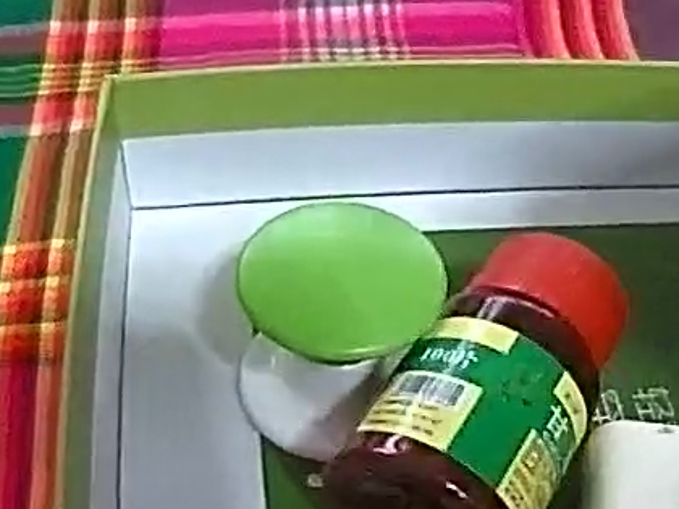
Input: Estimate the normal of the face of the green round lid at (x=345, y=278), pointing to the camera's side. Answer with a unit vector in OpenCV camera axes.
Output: x=0.04, y=-0.66, z=-0.75
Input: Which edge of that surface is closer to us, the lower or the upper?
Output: the lower edge
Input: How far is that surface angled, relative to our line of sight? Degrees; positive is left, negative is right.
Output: -3
